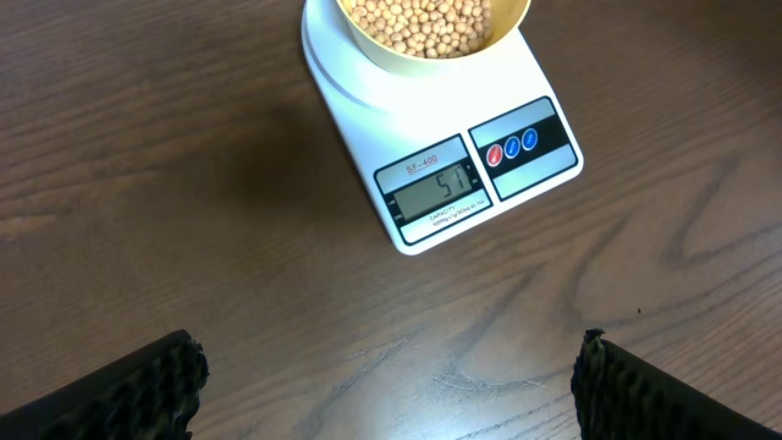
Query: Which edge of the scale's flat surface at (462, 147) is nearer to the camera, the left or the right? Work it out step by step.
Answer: Normal (right, down, forward): (0.12, -0.07, -0.99)
Result: Left.
